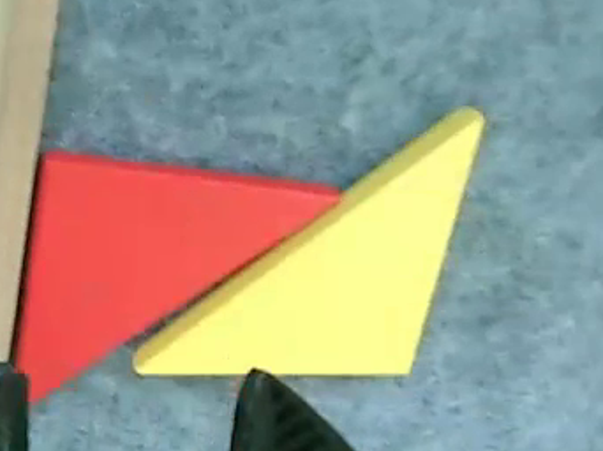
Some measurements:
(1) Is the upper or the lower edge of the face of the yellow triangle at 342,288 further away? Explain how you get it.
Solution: Normal (right, down, forward): x=0.24, y=0.39, z=-0.89
Result: Lower.
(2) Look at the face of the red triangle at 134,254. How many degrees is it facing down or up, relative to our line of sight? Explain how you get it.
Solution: Normal (right, down, forward): x=0.21, y=0.39, z=-0.90
Result: 25 degrees down.
